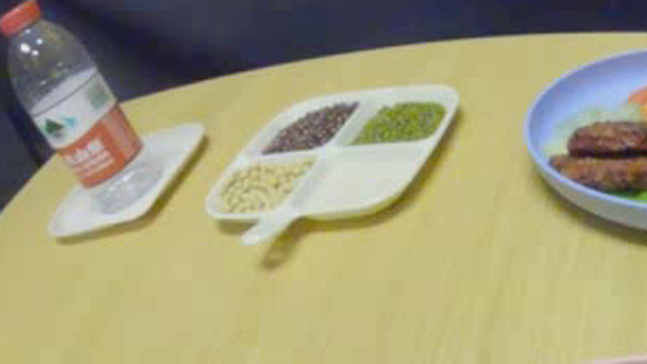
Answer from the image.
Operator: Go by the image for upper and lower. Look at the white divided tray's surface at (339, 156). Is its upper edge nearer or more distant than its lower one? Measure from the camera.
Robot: more distant
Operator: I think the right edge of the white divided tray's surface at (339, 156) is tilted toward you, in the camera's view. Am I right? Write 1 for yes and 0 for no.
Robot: 1
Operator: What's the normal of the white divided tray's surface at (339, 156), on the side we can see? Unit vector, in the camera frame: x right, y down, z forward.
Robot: (-0.32, -0.77, -0.55)
